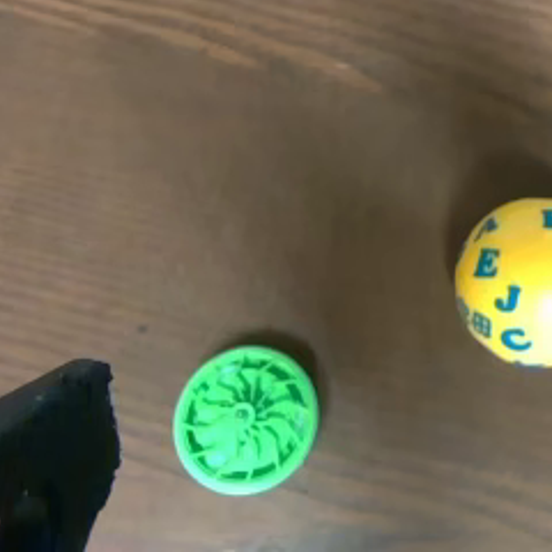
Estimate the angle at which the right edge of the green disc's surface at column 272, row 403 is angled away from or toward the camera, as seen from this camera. Toward the camera by 6°
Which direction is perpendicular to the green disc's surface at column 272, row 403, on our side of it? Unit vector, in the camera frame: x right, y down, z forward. (-0.10, -0.24, -0.97)
